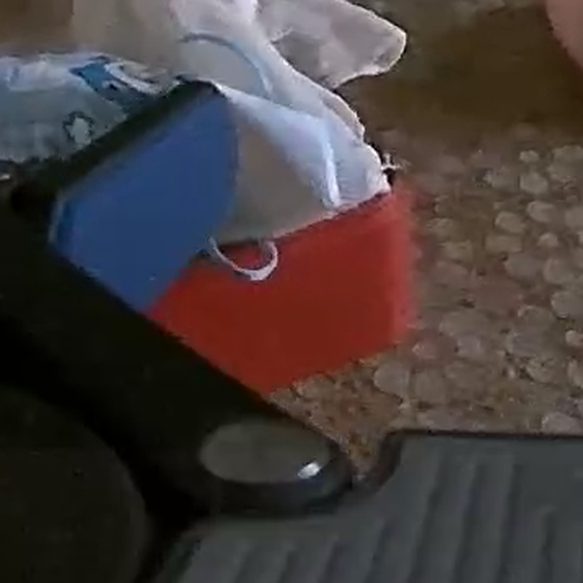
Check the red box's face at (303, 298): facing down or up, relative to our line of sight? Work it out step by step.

Normal (right, down, forward): [0.39, 0.66, -0.64]
Result: Down.

